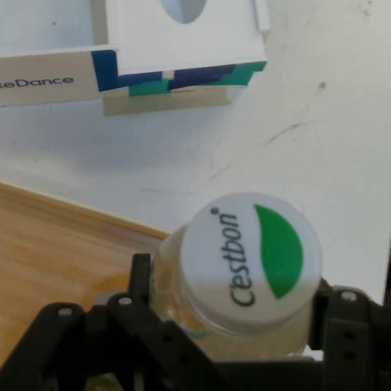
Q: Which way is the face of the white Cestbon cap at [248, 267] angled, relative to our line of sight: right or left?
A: Right.
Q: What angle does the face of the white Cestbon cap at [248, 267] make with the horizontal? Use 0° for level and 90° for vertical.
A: 24°.
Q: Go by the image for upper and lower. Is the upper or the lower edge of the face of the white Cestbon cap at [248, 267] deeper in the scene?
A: Upper.
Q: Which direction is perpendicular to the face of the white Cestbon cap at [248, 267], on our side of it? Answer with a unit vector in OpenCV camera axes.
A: x=0.11, y=-0.60, z=-0.79
